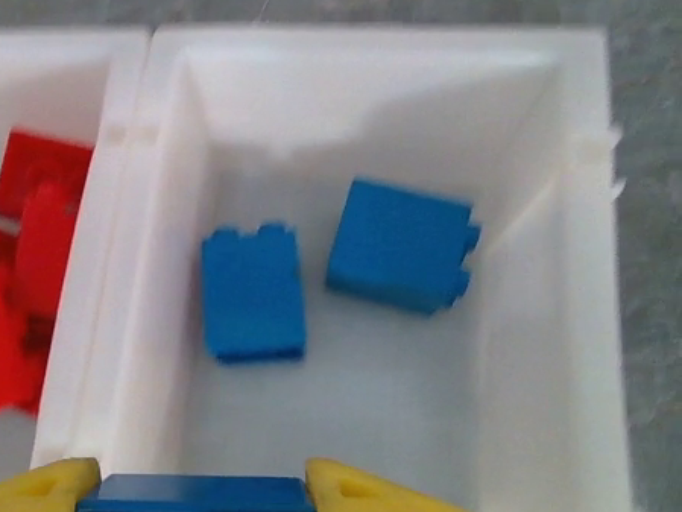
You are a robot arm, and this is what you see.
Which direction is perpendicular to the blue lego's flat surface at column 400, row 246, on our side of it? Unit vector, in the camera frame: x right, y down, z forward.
[0.07, -0.27, -0.96]
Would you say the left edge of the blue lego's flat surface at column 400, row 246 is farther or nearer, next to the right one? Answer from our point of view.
Nearer
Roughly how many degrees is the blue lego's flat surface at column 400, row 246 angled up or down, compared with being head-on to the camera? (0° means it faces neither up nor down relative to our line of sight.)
Up by 16°
